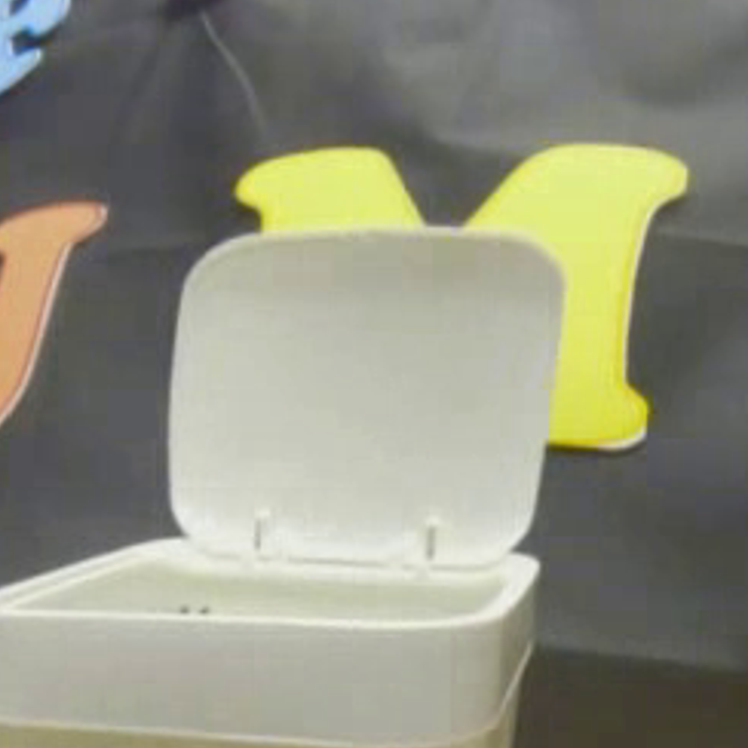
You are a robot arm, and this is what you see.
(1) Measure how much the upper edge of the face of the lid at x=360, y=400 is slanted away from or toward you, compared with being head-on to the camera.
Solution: Away from me by 1 degree.
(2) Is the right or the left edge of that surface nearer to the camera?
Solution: The right edge.
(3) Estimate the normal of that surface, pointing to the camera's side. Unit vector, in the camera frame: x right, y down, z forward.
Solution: [-0.24, -0.05, -0.97]
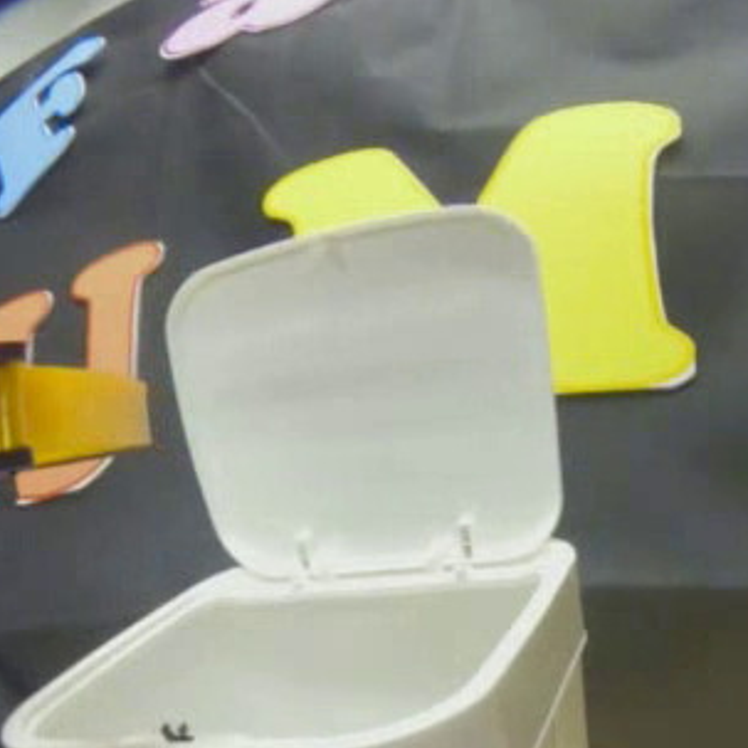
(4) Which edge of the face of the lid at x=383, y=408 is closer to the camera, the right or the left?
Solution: The right edge.
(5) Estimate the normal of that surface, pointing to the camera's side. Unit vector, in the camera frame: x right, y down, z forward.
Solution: [-0.40, 0.09, -0.91]
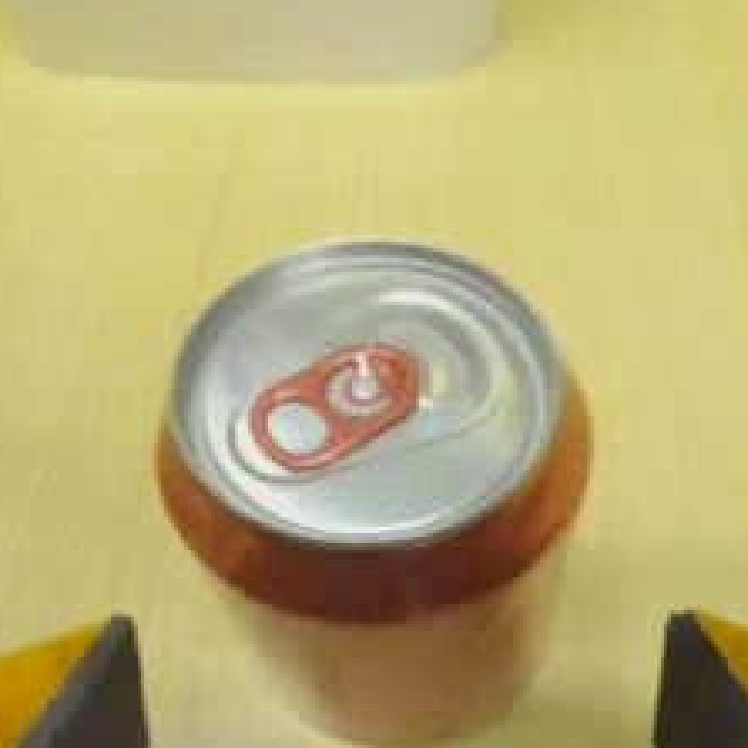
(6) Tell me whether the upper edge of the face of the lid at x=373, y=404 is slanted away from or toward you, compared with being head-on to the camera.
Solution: Away from me.
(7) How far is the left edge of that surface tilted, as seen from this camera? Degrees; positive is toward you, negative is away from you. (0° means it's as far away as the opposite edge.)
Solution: -4
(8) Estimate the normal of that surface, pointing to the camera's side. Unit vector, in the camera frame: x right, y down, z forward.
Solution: [-0.06, -0.33, -0.94]
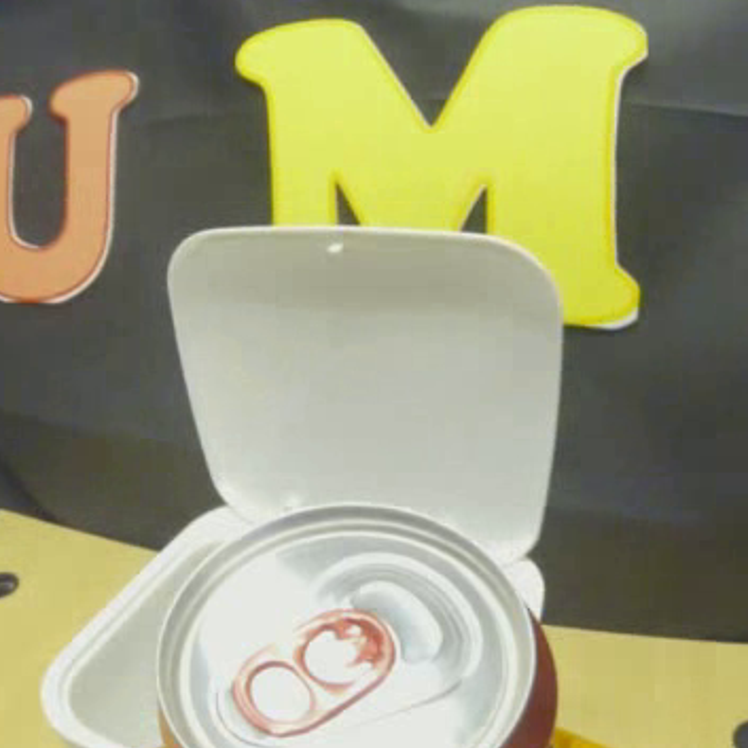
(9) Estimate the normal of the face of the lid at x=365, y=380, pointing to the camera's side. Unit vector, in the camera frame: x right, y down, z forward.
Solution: [-0.31, 0.42, -0.85]
